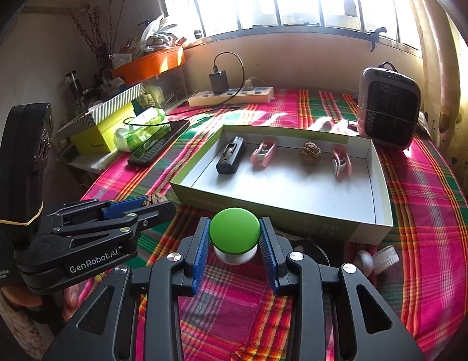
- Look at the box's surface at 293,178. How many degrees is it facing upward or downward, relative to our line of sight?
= Up by 45 deg
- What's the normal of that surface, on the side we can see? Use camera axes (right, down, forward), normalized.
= [-0.18, -0.70, -0.69]
